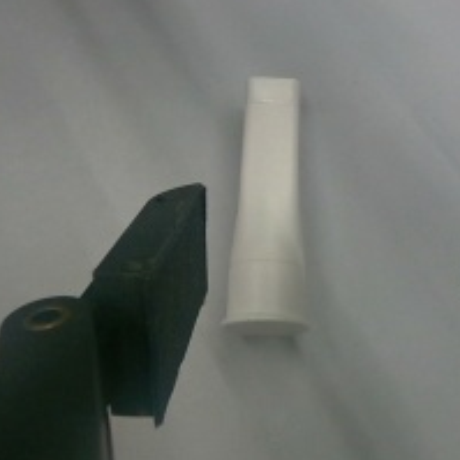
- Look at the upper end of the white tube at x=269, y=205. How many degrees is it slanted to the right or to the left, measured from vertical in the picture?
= 2 degrees right
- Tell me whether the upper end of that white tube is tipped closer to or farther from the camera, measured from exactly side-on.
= Farther
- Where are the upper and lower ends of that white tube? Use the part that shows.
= x=273, y=78 and x=264, y=334
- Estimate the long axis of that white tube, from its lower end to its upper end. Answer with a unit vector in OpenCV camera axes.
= x=0.06, y=-0.92, z=0.39
